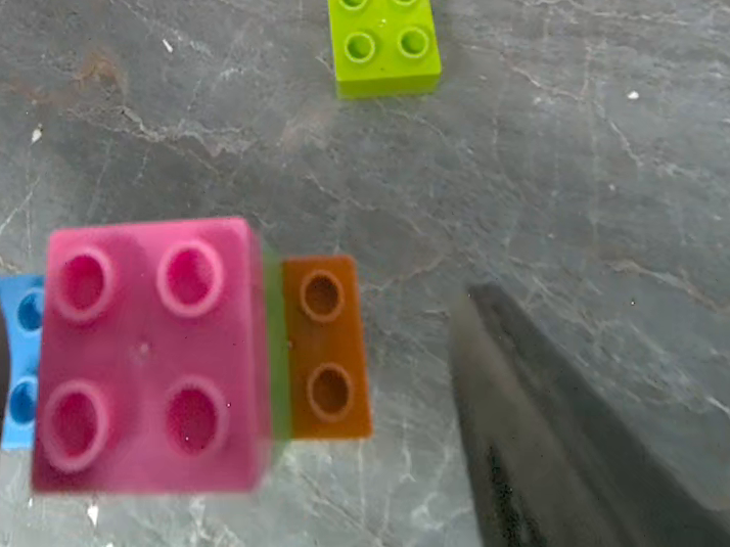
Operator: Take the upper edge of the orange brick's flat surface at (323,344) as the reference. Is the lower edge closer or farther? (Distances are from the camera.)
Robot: Farther
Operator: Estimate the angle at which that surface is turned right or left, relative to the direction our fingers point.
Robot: Left by 4 deg
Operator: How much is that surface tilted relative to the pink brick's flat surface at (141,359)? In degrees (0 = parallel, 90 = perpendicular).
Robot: 13 deg
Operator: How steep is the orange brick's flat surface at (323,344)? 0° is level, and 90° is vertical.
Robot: 15 deg
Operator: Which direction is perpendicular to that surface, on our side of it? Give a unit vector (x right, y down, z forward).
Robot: (0.13, 0.16, -0.98)
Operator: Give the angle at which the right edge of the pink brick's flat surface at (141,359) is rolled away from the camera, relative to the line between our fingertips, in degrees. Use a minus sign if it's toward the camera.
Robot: -7
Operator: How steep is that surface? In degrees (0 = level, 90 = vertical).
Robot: 3 deg
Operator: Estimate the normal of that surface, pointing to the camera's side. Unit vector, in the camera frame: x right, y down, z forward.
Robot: (0.06, -0.06, -1.00)
